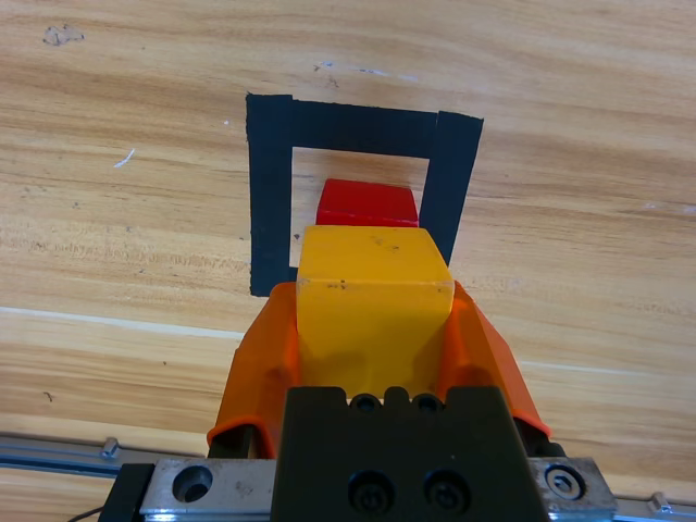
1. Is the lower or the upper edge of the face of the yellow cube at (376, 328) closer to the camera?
upper
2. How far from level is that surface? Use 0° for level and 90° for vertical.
6°
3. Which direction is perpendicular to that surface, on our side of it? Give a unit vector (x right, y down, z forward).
[0.01, 0.40, -0.92]
